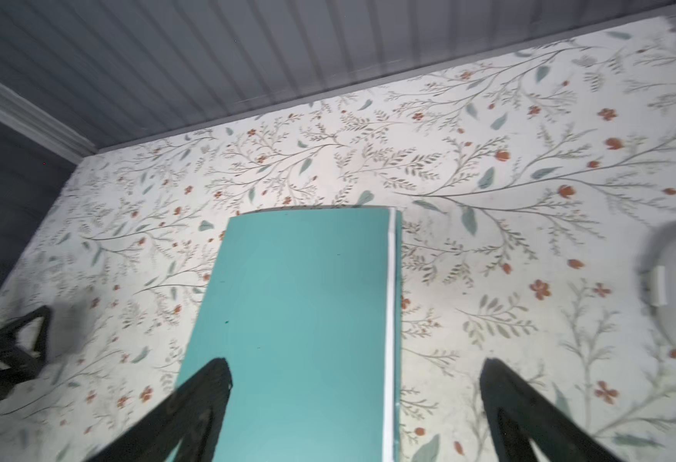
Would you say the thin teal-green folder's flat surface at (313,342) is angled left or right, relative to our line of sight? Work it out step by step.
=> Normal (right, down, forward): x=-0.35, y=-0.42, z=-0.84
Result: left
